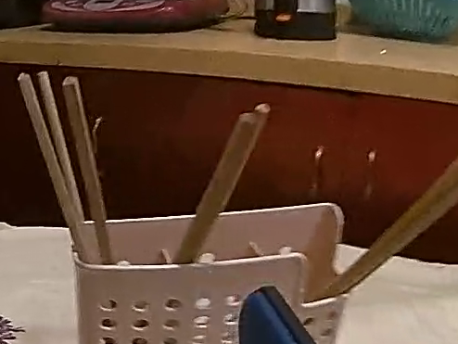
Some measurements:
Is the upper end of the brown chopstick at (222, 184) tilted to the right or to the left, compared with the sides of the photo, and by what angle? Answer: 26 degrees right
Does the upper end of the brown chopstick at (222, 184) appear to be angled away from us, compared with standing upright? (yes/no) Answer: no
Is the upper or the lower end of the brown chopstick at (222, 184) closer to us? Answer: upper
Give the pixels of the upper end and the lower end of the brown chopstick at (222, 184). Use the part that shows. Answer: (260, 101) and (181, 265)
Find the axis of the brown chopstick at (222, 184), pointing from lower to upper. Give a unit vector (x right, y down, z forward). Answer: [0.38, -0.79, -0.48]
